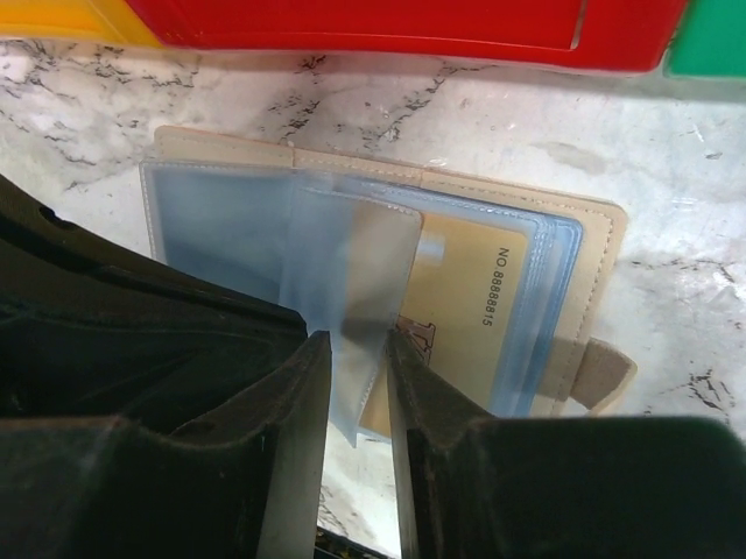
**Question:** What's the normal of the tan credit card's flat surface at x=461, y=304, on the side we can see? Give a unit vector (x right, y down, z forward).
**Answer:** x=-0.29, y=0.27, z=-0.92

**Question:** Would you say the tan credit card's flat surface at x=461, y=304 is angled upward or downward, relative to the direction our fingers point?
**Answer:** up

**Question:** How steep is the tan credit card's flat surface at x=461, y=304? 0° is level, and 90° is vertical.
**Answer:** 7°

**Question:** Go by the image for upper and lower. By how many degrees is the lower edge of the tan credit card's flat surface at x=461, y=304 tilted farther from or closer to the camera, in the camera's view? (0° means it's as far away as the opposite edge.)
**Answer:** 19° farther

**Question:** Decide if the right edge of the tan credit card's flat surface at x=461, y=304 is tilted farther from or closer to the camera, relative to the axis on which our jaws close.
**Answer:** closer

